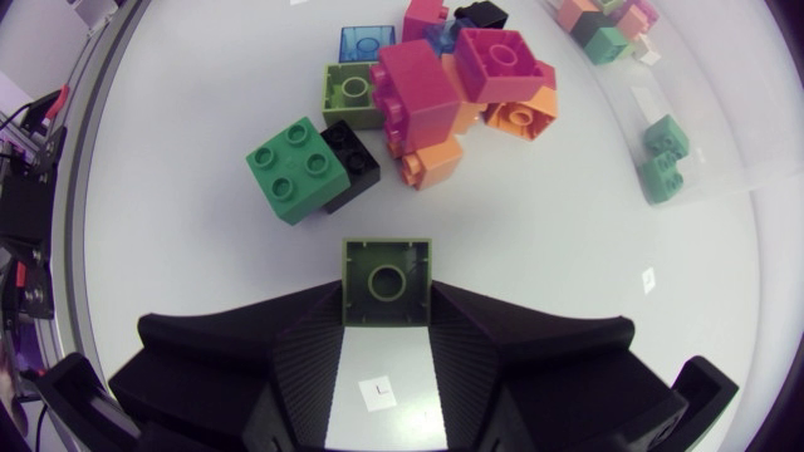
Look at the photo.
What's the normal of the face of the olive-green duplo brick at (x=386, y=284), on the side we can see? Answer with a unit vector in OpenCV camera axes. [-0.01, -0.19, -0.98]
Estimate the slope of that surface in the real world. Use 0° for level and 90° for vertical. 5°
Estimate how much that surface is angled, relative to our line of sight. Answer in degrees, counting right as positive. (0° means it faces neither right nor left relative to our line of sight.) -4
